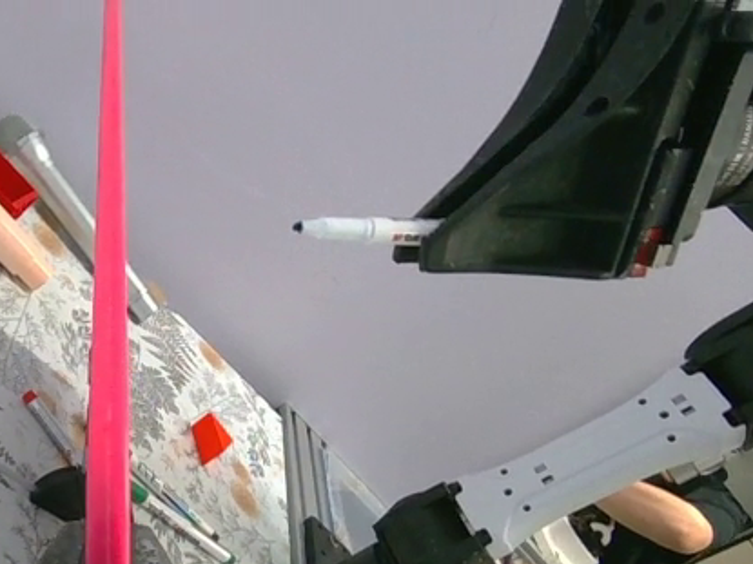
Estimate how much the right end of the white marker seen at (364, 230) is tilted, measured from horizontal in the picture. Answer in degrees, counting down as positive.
3

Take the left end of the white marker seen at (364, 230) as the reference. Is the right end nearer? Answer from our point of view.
Nope

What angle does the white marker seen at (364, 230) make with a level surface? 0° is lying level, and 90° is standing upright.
37 deg

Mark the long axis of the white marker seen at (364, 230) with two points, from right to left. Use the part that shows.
(438, 233) and (292, 227)

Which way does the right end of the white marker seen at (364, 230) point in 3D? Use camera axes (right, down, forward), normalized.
(0.88, 0.05, 0.48)

